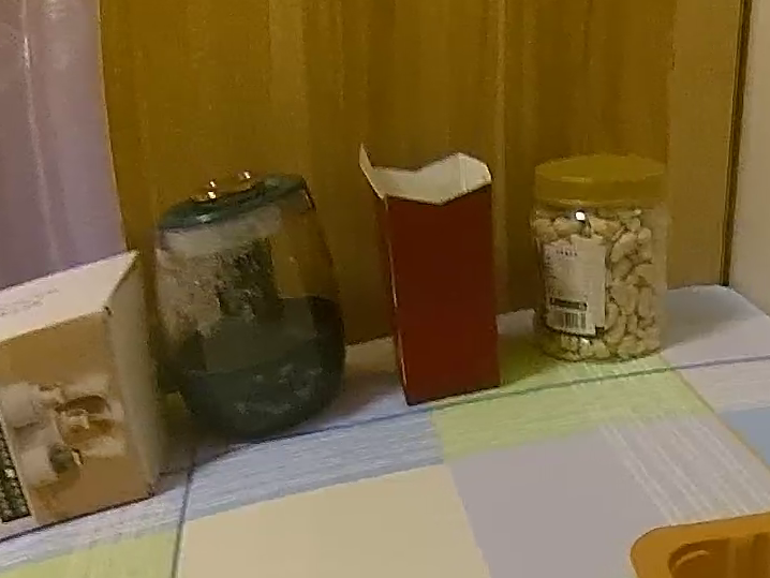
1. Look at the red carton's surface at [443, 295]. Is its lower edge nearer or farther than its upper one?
farther
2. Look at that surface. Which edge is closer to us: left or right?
left
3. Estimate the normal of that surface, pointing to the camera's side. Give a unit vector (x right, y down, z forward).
(0.09, 0.30, -0.95)
